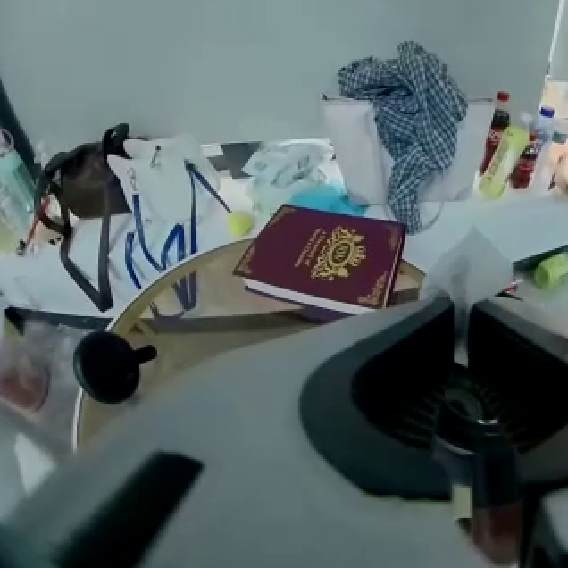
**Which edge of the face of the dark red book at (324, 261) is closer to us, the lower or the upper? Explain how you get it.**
Normal (right, down, forward): [-0.31, -0.53, -0.79]
Result: Lower.

